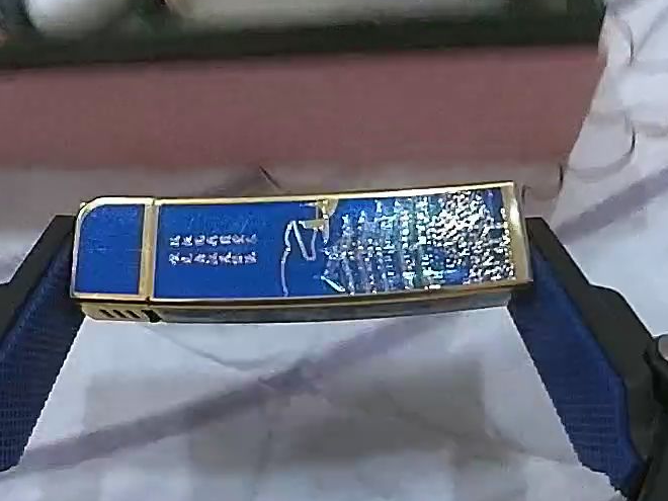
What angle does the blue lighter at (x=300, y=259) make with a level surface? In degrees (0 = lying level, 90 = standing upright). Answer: 7°
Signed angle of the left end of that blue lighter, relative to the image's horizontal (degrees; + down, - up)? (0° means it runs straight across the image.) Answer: 3
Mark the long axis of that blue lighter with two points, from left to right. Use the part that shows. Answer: (x=68, y=260) and (x=530, y=239)
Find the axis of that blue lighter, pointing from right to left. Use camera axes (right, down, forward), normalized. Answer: [-1.00, 0.05, -0.04]
